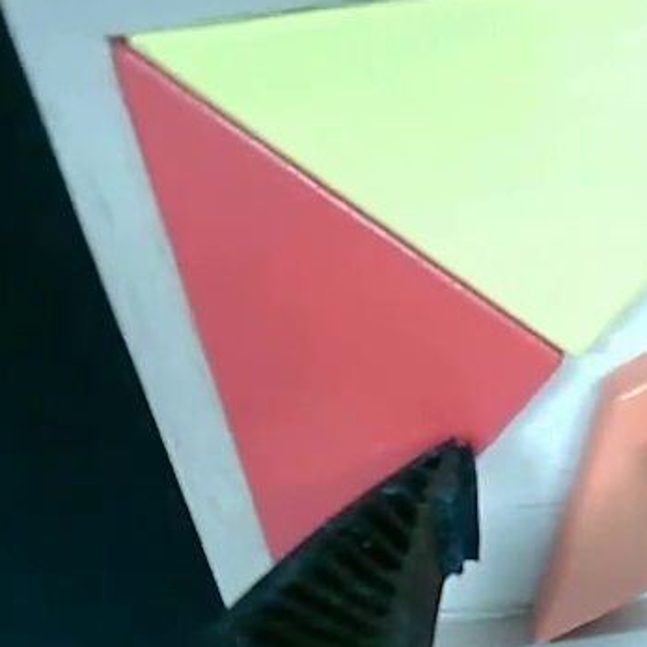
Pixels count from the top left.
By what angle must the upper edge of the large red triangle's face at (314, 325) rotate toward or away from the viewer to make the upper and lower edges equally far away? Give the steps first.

Normal (right, down, forward): x=-0.22, y=0.39, z=-0.89
Result: Turn it away from the viewer by 24 deg

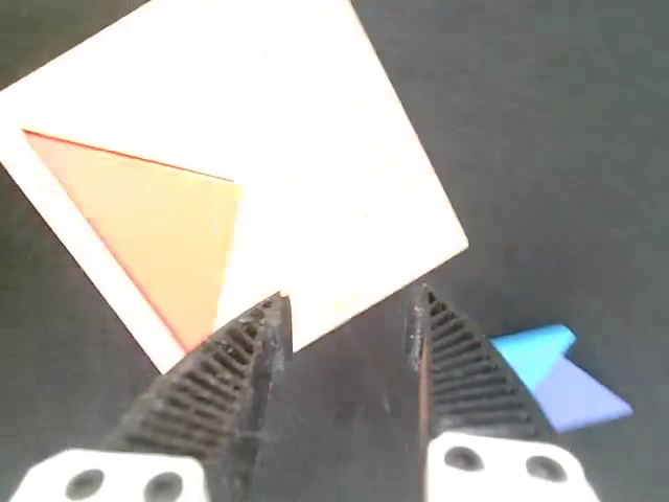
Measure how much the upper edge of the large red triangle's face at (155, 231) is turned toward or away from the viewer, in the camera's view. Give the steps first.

Normal (right, down, forward): x=0.16, y=0.17, z=-0.97
Result: Toward the viewer by 8 deg

